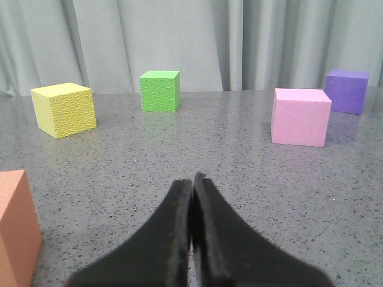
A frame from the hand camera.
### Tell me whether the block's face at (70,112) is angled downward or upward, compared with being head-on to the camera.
Down.

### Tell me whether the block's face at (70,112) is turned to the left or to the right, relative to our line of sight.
Right.

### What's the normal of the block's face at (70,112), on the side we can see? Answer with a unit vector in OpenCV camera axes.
[0.72, 0.29, -0.62]

